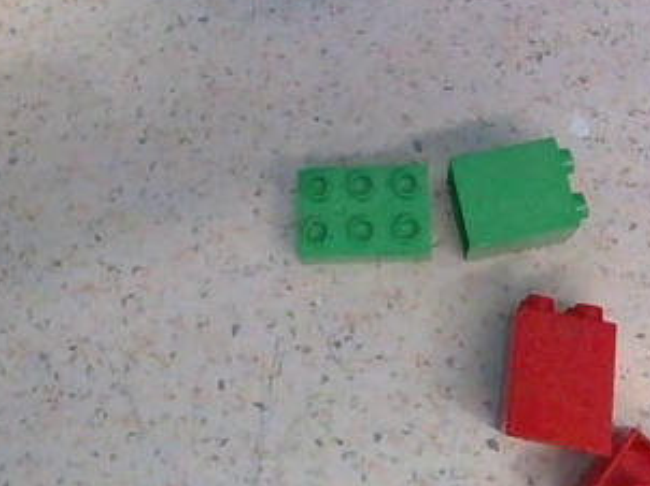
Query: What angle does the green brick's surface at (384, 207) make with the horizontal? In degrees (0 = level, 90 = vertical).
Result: 2 degrees
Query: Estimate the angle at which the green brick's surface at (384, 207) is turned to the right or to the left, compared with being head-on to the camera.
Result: 3 degrees left
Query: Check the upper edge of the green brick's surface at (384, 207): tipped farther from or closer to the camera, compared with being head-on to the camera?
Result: farther
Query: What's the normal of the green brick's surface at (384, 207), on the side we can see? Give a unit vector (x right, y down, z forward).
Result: x=-0.11, y=-0.13, z=-0.99
